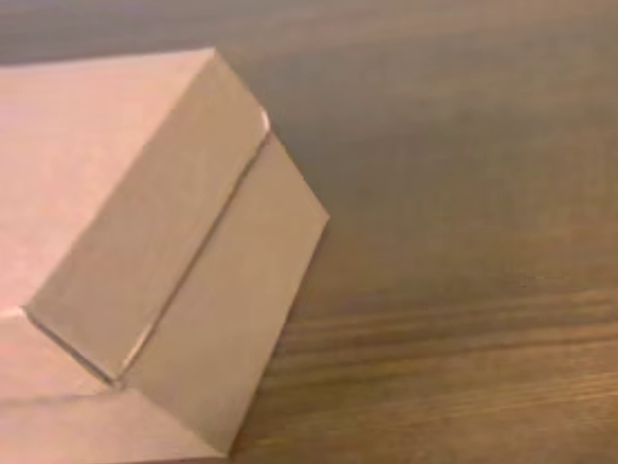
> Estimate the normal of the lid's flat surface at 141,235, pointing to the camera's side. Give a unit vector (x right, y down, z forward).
x=0.86, y=-0.08, z=-0.50
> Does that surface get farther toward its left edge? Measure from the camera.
no
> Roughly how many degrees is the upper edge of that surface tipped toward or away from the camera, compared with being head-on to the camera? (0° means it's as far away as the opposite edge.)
away from the camera by 7°
